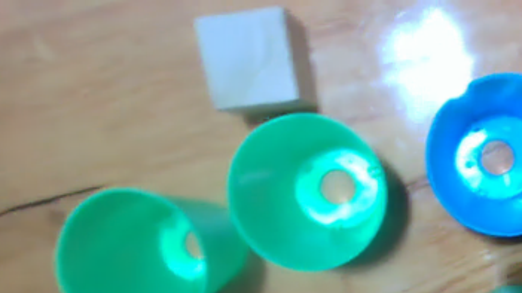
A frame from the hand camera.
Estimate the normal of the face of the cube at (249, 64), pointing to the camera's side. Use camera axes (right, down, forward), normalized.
[-0.30, 0.01, -0.95]

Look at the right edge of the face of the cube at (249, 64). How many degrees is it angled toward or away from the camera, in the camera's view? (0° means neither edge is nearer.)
Toward the camera by 18°

